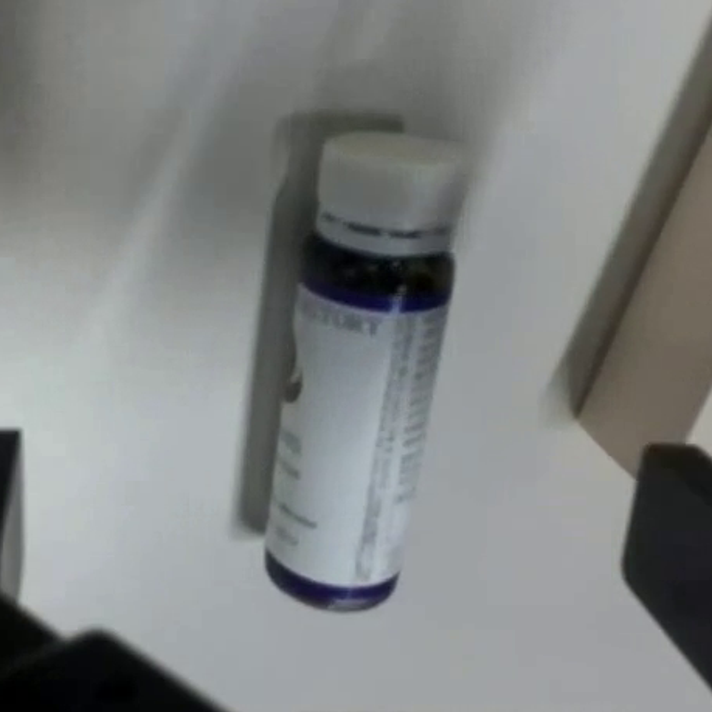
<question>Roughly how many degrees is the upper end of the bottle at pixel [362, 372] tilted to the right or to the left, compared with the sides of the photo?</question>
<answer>10° to the right.</answer>
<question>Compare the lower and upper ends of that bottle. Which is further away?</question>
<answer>The lower end.</answer>
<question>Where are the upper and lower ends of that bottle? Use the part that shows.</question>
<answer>[405, 135] and [320, 607]</answer>
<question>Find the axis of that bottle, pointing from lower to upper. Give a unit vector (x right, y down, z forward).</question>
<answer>(0.16, -0.93, -0.34)</answer>
